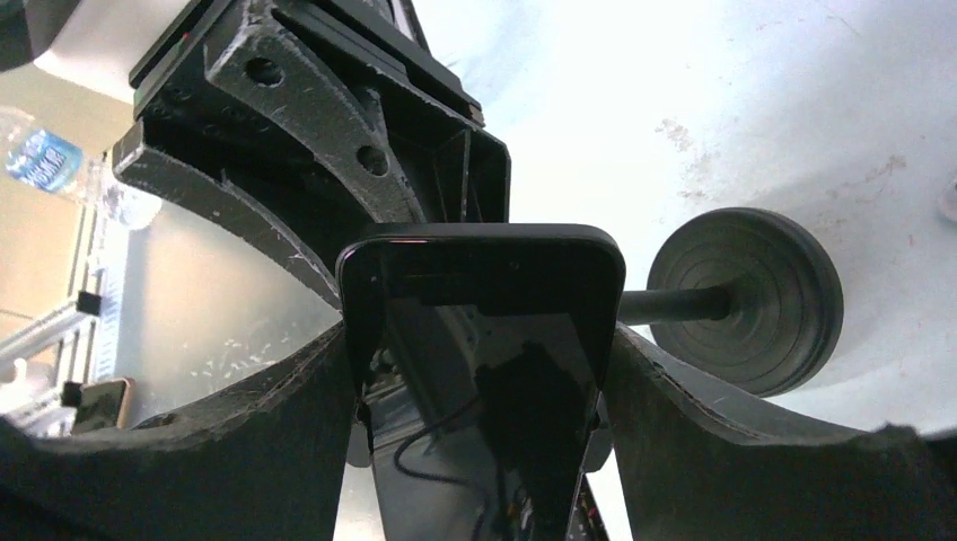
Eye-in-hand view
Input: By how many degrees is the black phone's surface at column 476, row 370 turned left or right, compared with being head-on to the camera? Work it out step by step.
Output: Normal (right, down, forward): [0.02, 0.43, -0.90]
Result: 1° right
